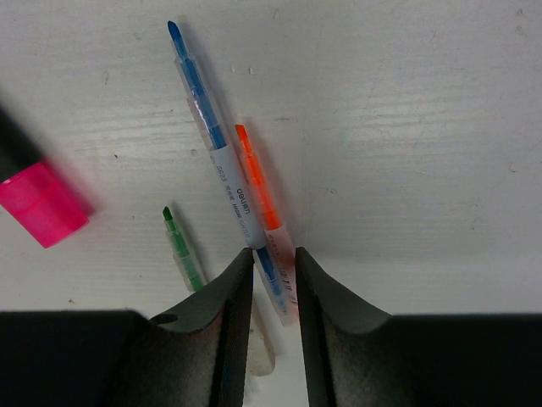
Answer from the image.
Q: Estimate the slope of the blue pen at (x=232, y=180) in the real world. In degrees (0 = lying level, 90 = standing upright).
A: 2°
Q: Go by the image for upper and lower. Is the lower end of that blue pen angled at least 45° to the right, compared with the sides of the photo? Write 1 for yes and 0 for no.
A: 0
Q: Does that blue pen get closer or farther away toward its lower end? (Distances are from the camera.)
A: farther away
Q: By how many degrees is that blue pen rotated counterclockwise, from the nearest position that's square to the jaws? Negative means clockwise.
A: 18
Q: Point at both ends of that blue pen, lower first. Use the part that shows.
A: (x=288, y=323) and (x=169, y=21)
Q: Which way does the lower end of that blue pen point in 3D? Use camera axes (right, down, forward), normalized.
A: x=0.30, y=0.86, z=0.41
